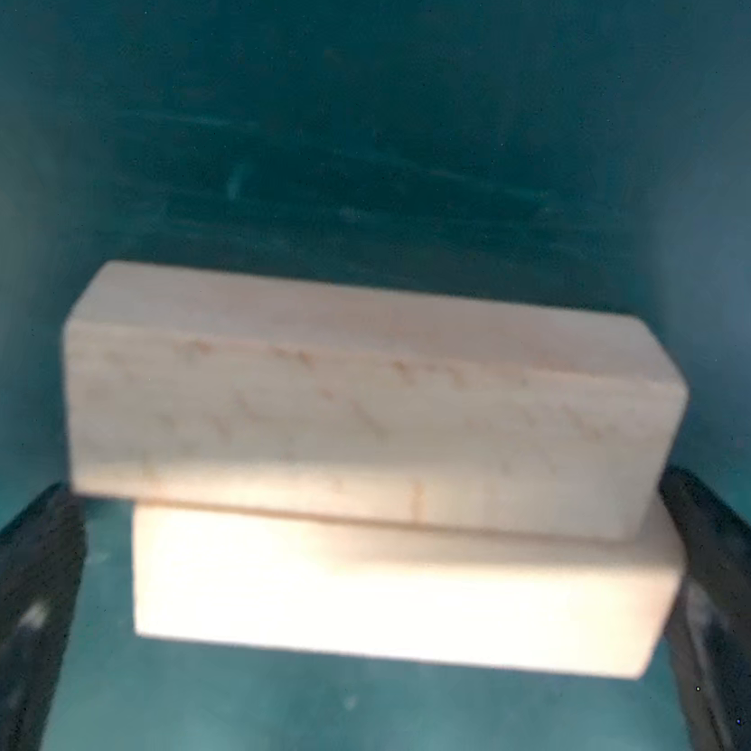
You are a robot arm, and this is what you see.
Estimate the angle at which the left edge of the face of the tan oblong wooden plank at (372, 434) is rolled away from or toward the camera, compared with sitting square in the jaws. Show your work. Normal (right, down, forward): (0.03, 0.58, -0.82)
Line between the fingertips: (1.00, -0.01, 0.05)
Result: away from the camera by 1°
